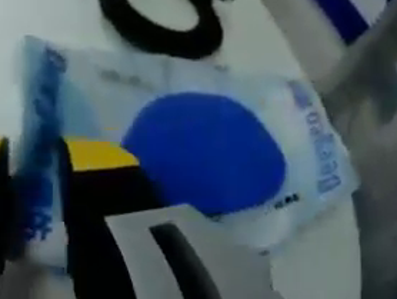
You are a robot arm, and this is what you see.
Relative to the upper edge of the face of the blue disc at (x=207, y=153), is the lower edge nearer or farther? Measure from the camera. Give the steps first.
Normal (right, down, forward): (0.53, -0.39, -0.75)
Result: nearer
